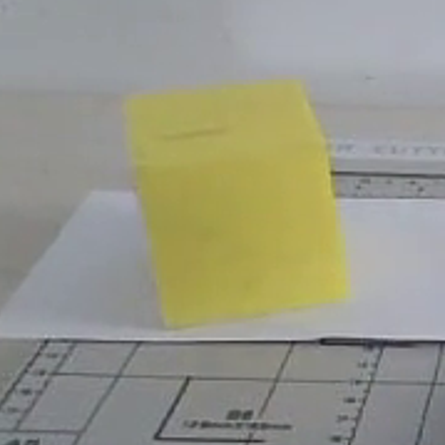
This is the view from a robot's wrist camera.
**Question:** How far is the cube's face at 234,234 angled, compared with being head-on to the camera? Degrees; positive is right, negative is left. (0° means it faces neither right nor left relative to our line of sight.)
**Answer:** 8

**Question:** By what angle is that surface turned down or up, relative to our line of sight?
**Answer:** 25 degrees down

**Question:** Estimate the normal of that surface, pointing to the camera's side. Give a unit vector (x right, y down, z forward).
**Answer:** [0.11, 0.40, -0.91]

